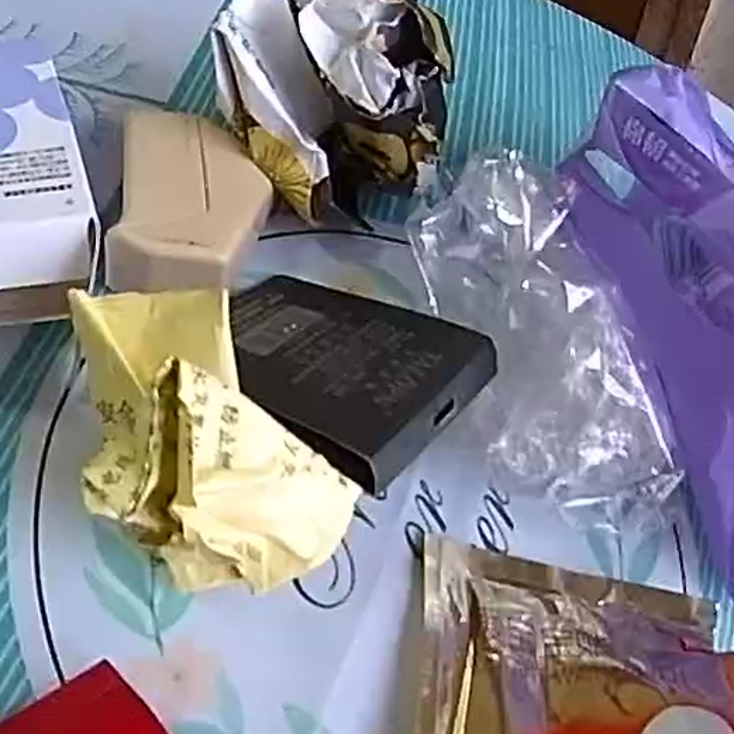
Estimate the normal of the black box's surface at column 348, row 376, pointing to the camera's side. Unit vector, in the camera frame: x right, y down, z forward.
[0.01, -0.86, -0.51]
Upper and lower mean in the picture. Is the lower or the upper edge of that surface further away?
upper
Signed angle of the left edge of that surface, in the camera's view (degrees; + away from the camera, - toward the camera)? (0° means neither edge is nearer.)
-1
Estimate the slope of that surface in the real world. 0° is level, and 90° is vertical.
28°
